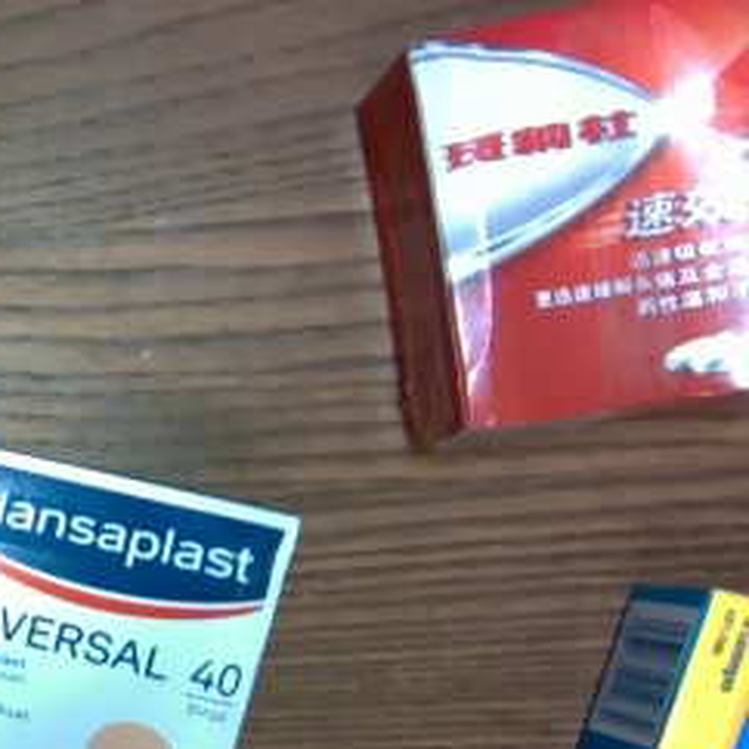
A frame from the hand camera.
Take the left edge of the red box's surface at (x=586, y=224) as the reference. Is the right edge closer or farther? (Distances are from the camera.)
Farther.
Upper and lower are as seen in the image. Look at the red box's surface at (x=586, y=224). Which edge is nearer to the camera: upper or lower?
Lower.
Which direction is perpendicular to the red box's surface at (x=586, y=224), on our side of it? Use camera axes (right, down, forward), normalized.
(0.32, -0.14, -0.94)
